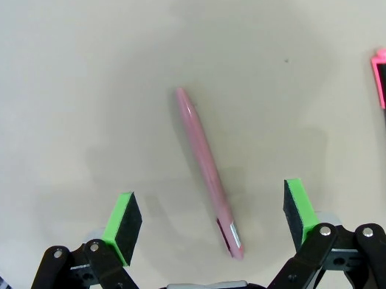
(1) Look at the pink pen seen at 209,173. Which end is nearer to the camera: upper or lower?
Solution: The upper end
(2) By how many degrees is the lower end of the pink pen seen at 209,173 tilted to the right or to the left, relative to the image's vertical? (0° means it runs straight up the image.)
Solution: 19 degrees to the right
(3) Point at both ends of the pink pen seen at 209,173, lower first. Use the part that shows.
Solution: 239,259 and 180,87
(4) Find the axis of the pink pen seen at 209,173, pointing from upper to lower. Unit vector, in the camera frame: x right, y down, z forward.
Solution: (0.30, 0.86, 0.40)
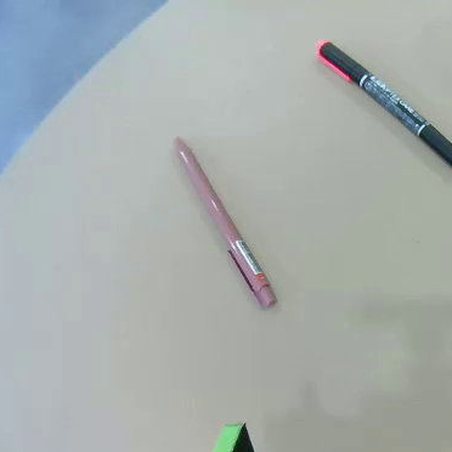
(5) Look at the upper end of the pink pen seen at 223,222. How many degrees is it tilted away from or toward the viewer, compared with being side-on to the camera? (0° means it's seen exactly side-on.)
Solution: 32 degrees away from the viewer
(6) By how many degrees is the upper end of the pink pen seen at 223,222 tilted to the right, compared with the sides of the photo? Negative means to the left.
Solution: -29
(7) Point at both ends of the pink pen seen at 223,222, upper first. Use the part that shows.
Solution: 177,137 and 271,305
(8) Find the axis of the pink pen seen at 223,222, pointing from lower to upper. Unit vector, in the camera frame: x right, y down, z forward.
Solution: (-0.44, -0.75, 0.49)
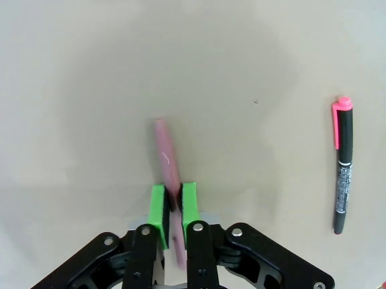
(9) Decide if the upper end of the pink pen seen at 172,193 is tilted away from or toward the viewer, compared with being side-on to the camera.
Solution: Toward the viewer
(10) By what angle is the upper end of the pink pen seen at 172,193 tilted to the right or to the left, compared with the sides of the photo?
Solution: 8 degrees to the left
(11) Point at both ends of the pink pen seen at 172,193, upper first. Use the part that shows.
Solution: 162,118 and 183,268
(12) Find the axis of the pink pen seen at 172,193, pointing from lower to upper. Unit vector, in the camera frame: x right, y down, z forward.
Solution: (-0.07, -0.90, -0.43)
